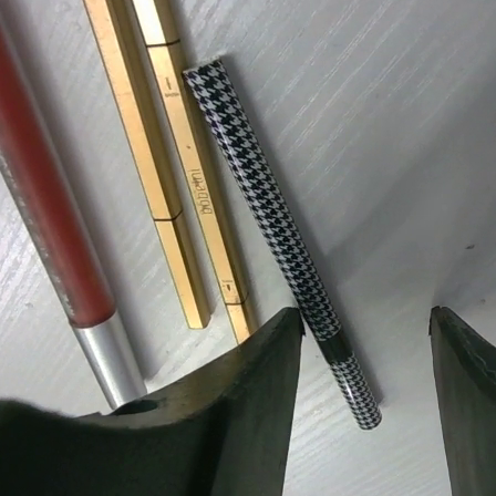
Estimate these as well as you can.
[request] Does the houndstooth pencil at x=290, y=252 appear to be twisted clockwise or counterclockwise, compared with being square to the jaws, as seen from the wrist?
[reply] counterclockwise
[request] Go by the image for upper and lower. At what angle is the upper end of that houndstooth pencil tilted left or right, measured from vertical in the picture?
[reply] left by 25 degrees
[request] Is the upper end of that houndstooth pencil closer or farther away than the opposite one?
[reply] closer
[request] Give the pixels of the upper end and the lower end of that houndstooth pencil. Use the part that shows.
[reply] x=201, y=65 and x=373, y=427
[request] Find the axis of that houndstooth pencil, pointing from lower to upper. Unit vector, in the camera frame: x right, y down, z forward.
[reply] (-0.42, -0.81, -0.41)
